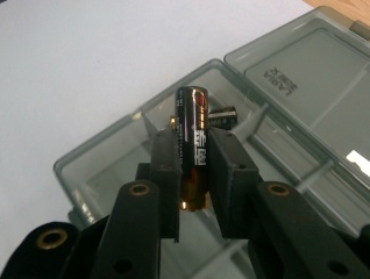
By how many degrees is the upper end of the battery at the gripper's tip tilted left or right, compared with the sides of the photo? left by 2°
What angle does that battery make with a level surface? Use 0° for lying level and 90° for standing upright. 23°
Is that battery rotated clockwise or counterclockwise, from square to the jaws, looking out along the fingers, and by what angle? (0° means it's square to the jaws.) counterclockwise by 2°
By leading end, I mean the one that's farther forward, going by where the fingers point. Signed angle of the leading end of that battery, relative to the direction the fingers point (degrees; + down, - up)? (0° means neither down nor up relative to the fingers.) -69
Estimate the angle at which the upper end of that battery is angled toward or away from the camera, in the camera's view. away from the camera by 1°
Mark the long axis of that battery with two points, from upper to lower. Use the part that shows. (192, 86) and (195, 209)
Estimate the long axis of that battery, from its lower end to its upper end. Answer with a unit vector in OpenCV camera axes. [-0.03, -1.00, 0.04]
